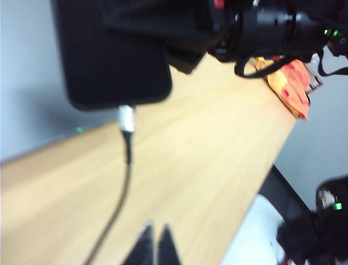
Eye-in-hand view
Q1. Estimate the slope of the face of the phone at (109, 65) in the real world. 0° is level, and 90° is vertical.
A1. 40°

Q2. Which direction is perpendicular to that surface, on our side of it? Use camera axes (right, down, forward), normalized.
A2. x=0.32, y=0.00, z=-0.95

